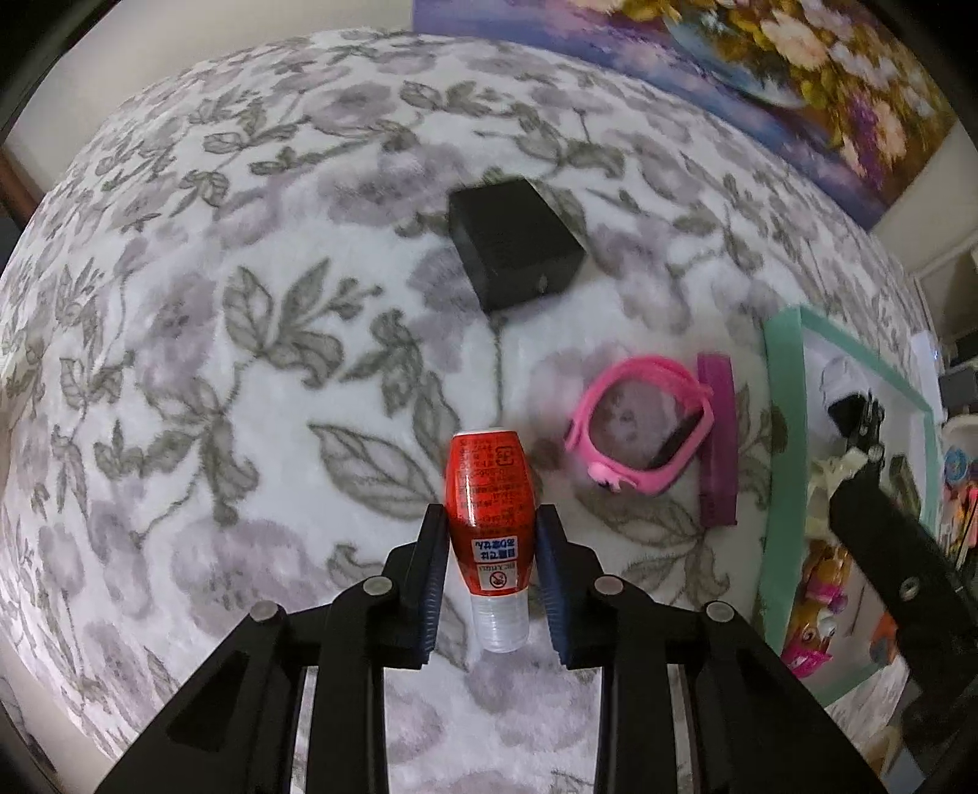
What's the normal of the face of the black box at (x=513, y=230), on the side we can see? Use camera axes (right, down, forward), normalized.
(0.06, -0.33, -0.94)
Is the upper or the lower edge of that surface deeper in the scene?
upper
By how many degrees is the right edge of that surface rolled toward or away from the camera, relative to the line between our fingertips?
3 deg away
